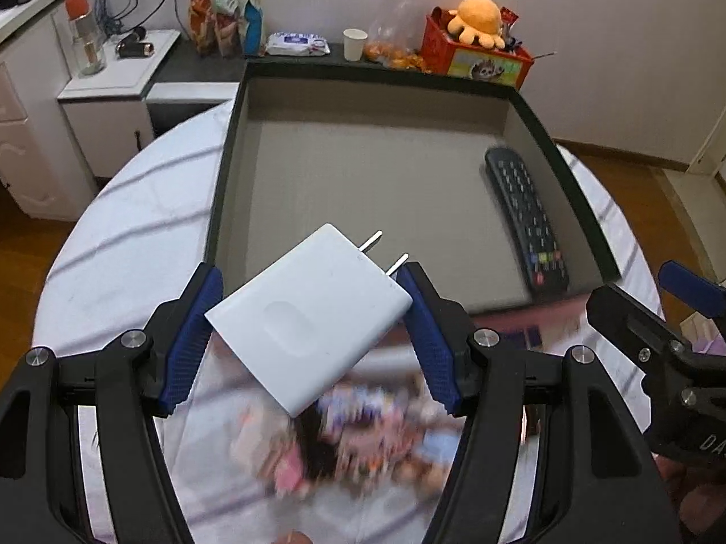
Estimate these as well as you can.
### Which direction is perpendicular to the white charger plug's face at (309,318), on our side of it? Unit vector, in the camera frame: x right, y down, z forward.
[0.16, -0.38, -0.91]

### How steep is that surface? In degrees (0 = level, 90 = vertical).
5 degrees

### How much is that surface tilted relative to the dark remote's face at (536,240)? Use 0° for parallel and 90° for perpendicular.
2 degrees

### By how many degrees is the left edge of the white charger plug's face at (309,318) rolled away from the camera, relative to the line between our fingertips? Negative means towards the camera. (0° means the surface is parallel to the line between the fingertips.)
0

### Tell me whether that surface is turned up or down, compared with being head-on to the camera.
up

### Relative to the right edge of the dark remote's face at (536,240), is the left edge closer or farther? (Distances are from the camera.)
closer

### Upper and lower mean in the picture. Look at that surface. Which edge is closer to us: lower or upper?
lower

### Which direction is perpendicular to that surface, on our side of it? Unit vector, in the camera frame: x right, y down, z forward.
[0.18, -0.40, -0.90]

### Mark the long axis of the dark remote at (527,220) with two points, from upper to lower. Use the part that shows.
(496,145) and (552,298)

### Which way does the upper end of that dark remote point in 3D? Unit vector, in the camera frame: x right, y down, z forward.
[-0.10, -0.92, 0.39]

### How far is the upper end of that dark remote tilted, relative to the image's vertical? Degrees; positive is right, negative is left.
-20

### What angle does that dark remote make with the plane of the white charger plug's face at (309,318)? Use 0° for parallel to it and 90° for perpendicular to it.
1 degree

